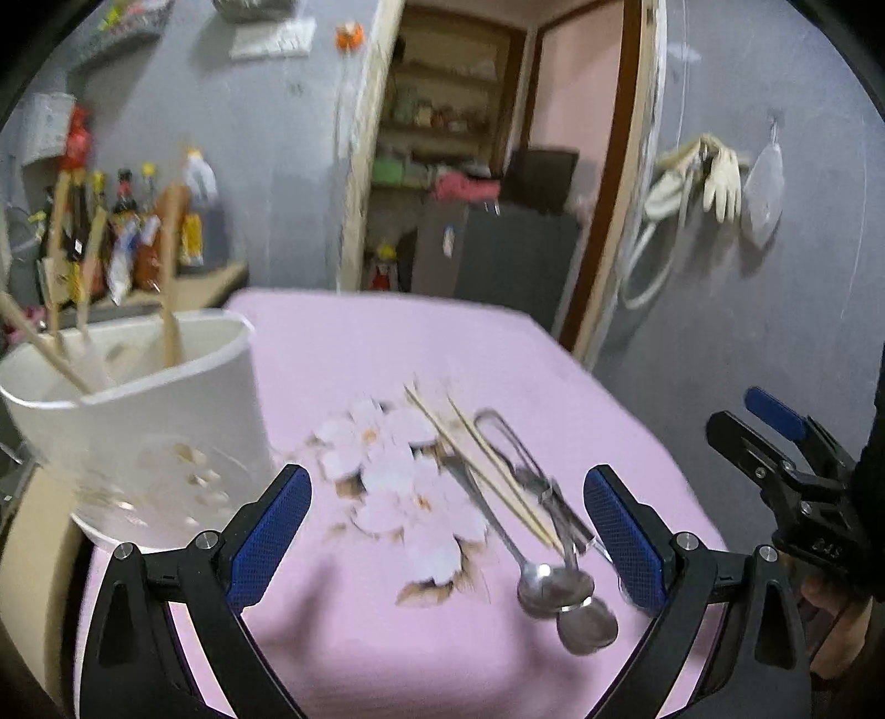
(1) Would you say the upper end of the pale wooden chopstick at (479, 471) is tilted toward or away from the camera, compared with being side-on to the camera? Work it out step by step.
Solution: Ends: upper (404, 387); lower (556, 551)
Axis, lower to upper (right, down, forward): (-0.56, -0.50, 0.67)
Result: Away from the camera
